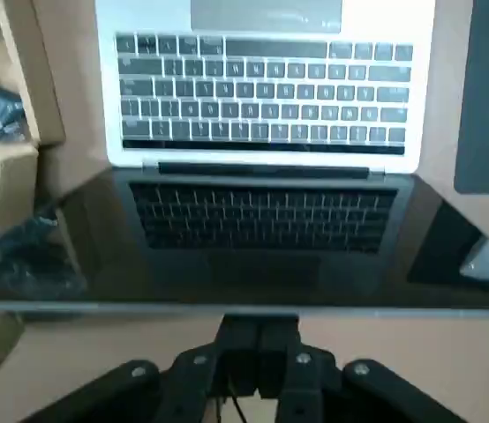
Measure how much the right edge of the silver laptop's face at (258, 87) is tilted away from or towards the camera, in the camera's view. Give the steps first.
Normal (right, down, forward): (-0.10, 0.19, -0.98)
Result: towards by 3°

